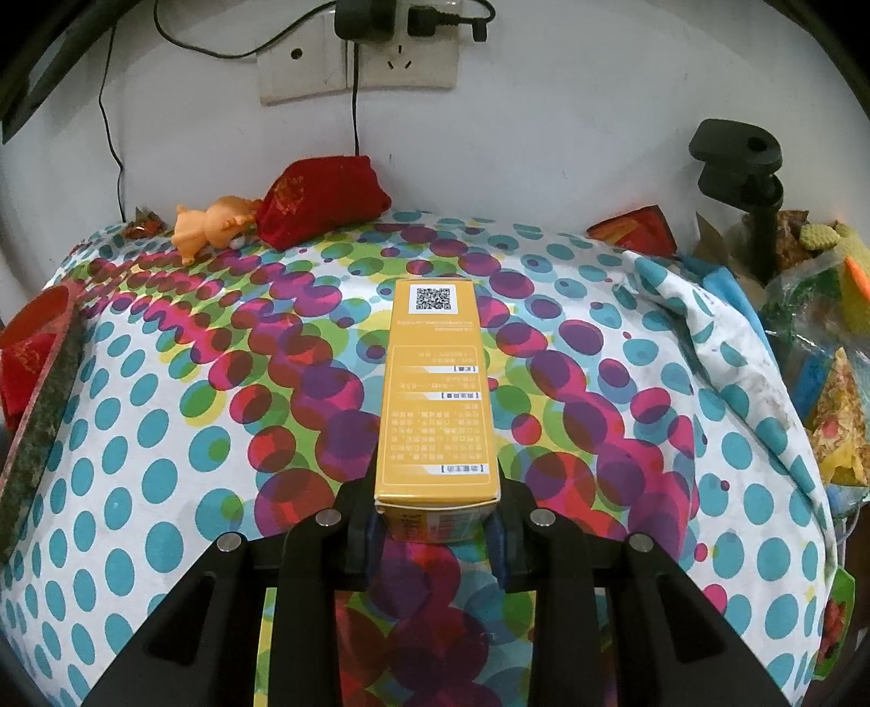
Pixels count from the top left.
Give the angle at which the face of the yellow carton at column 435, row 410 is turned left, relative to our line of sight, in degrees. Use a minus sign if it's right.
-1
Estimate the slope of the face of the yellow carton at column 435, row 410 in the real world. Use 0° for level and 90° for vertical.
2 degrees
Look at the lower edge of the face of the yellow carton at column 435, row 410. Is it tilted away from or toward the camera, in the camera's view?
Toward
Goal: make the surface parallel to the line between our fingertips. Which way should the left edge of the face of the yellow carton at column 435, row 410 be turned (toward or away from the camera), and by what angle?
Turn it away from the camera by 1 degree
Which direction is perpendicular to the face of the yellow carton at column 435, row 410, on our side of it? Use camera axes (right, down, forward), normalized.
(0.02, -0.65, -0.76)
